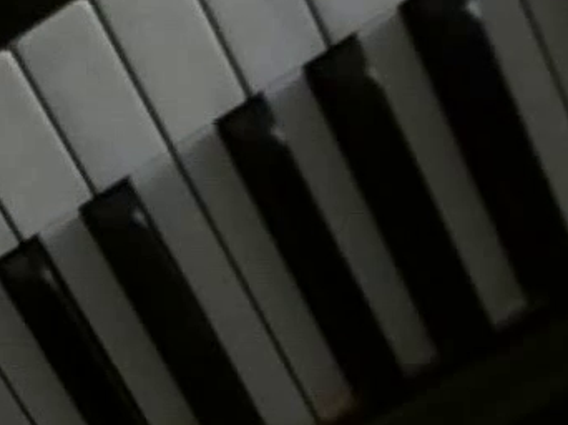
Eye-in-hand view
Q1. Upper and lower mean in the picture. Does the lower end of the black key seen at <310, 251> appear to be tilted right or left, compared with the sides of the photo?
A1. Right

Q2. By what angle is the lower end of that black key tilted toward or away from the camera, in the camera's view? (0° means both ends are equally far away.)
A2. 22° away

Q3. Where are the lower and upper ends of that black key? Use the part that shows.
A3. <385, 399> and <235, 105>

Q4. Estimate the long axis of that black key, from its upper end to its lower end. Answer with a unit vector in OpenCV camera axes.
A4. x=0.43, y=0.84, z=0.34

